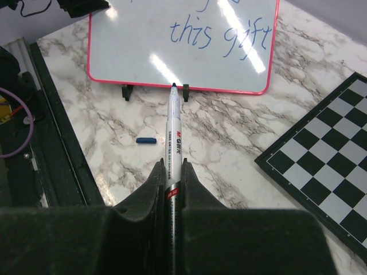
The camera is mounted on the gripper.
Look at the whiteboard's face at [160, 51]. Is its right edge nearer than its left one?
yes
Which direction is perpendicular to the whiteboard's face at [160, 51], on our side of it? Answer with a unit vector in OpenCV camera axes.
x=-0.07, y=0.20, z=-0.98
